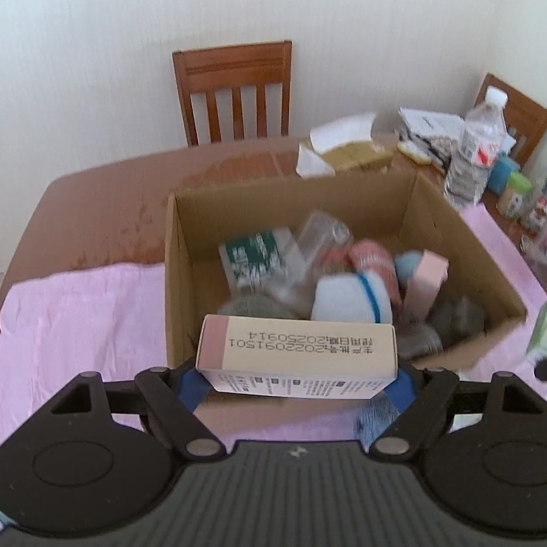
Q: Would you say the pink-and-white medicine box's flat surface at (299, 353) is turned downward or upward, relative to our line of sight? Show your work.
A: Normal (right, down, forward): [-0.03, -0.56, -0.83]
Result: upward
